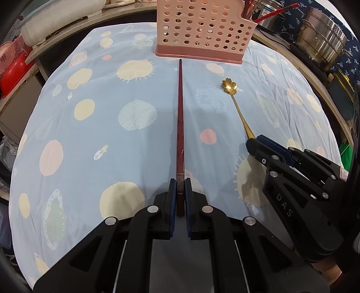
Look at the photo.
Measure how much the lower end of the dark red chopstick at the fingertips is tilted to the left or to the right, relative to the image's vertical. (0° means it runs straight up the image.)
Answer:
0°.
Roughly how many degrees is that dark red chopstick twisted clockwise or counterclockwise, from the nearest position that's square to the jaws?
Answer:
0°.
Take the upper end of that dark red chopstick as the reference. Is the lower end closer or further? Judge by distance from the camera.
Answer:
Closer.
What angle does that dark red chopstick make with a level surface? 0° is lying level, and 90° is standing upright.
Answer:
2°.
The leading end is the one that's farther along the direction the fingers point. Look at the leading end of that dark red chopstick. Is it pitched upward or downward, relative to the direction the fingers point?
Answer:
Up.
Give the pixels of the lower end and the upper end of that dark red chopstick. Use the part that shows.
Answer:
column 180, row 216 and column 180, row 58
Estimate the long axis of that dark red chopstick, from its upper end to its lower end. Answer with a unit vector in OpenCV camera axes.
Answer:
(0.00, 0.89, -0.45)
